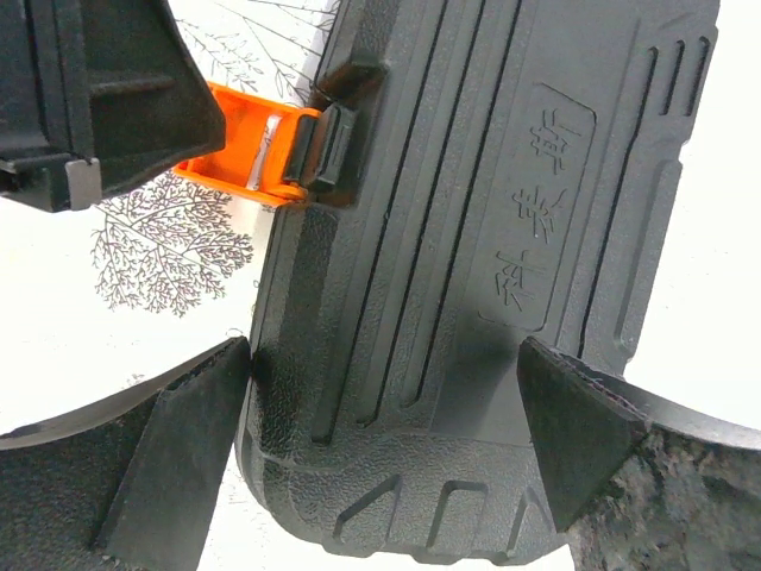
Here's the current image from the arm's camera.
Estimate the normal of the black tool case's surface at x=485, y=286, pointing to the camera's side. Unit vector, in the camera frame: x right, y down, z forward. x=0.36, y=0.05, z=-0.93
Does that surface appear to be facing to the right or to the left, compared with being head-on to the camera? right
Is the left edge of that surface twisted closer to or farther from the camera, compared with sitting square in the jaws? closer
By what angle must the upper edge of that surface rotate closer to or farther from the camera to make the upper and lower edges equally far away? turn it 4° farther from the camera
